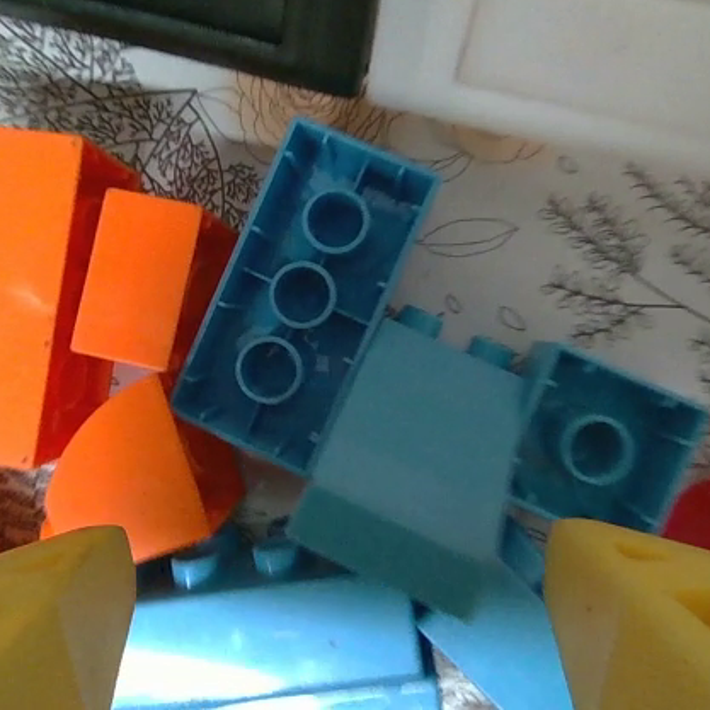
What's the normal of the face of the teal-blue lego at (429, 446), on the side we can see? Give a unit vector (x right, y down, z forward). (0.29, -0.64, -0.71)
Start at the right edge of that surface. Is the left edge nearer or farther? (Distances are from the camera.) Nearer
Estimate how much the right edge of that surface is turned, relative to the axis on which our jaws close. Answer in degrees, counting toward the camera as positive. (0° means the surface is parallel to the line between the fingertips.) -16
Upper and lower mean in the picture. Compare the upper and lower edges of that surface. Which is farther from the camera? Upper
